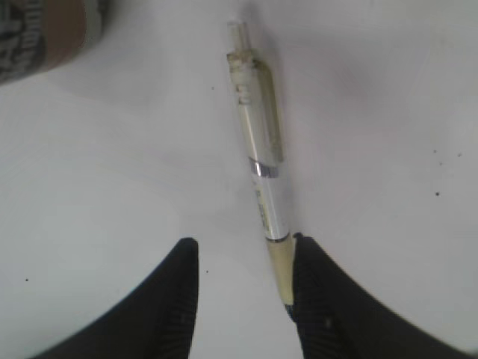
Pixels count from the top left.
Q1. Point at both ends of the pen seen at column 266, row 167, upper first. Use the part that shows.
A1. column 242, row 20 and column 291, row 316

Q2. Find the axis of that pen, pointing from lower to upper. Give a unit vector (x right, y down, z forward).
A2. [-0.18, -0.90, -0.39]

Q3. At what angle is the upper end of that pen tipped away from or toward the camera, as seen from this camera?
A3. 26 degrees toward the camera

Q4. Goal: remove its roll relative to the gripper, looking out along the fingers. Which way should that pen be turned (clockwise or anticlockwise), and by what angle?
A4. Turn it 11 degrees clockwise

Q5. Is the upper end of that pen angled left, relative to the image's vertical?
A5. Yes

